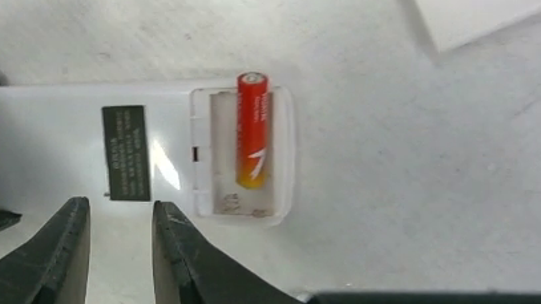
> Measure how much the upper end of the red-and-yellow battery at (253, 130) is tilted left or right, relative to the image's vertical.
0 deg
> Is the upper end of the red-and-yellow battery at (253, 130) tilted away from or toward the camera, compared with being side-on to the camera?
Toward
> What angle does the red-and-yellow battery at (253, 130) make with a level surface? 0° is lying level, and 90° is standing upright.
10 deg
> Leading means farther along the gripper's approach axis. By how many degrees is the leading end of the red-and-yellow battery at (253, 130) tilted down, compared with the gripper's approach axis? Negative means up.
-65
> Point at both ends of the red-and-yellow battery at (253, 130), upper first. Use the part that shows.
(253, 72) and (253, 187)
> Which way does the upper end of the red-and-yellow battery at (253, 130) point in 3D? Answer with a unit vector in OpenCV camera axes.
[0.01, -0.90, -0.43]
